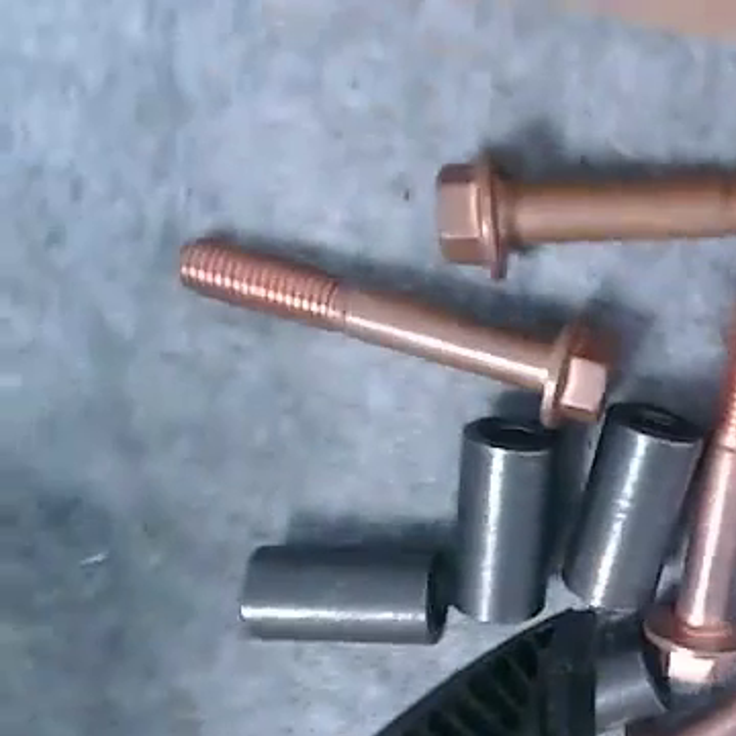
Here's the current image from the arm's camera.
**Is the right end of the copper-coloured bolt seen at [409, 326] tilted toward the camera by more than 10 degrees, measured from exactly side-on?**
yep

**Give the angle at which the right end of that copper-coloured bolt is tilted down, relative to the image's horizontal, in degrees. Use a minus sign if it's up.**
16

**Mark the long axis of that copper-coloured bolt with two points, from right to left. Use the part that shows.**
[608, 384] and [178, 260]

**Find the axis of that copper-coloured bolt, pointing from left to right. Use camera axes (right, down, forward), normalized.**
x=0.90, y=0.25, z=-0.35

